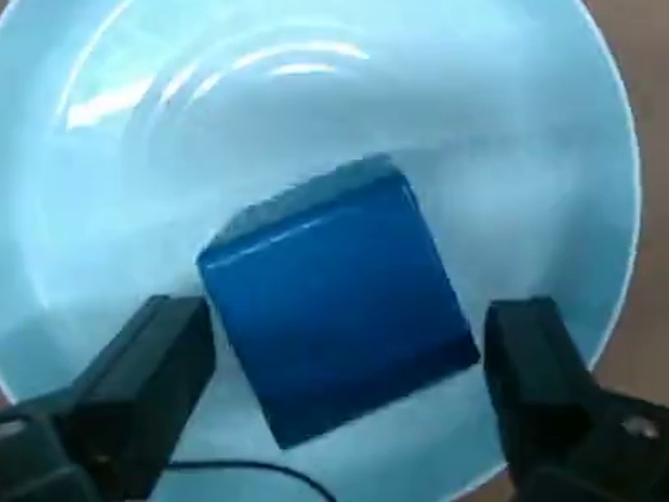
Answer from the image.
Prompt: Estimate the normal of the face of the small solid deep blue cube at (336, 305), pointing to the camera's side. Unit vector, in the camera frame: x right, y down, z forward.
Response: x=0.01, y=0.21, z=-0.98

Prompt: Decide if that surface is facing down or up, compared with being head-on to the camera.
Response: Down

